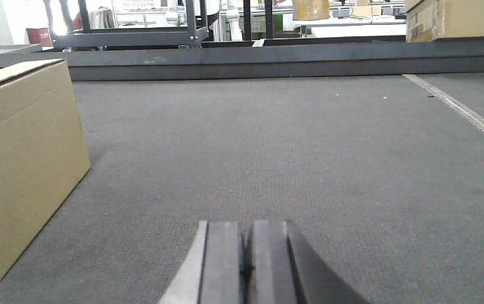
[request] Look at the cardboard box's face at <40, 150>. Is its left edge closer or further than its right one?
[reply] closer
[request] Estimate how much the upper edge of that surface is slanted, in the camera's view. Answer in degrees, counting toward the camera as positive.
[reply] -6
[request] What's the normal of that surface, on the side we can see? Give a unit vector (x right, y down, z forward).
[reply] x=1.00, y=-0.05, z=-0.03
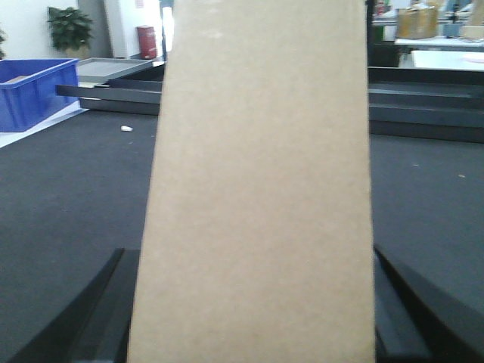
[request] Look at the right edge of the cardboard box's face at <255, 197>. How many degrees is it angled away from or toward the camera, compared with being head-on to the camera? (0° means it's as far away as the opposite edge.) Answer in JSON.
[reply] {"direction": "toward", "degrees": 1}
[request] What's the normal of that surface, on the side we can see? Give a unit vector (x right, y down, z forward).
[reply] x=-0.06, y=-0.15, z=-0.99
